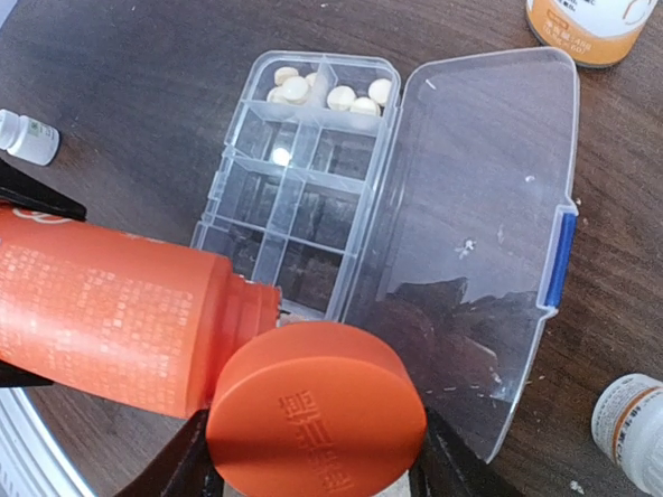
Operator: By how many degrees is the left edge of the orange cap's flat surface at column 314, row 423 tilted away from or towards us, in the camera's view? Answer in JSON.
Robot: {"direction": "towards", "degrees": 5}
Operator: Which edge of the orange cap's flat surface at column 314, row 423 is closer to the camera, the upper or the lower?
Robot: The upper edge.
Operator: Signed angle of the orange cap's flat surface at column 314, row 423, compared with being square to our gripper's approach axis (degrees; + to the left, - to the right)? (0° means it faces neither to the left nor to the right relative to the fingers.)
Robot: -4
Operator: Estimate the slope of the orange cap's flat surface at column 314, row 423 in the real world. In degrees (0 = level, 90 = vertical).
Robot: 32°.
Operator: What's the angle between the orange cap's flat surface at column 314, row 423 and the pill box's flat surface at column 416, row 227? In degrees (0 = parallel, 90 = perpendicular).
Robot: 31°.
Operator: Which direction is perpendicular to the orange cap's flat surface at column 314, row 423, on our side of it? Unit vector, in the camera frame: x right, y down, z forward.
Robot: x=0.11, y=0.25, z=-0.96
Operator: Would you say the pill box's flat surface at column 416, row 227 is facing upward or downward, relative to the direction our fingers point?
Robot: Up.
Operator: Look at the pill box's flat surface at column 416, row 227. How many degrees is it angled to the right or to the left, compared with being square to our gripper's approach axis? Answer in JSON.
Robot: {"direction": "left", "degrees": 22}
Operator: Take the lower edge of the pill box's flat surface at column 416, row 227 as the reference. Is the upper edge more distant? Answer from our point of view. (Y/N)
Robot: Y
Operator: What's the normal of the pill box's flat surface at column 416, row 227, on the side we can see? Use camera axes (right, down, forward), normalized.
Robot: x=-0.27, y=-0.11, z=-0.96
